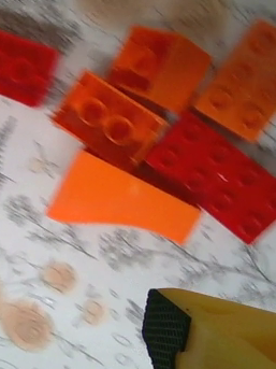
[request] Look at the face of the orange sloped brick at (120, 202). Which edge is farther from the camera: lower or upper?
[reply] Lower.
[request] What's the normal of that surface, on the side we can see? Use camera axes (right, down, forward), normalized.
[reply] x=0.03, y=0.17, z=-0.99
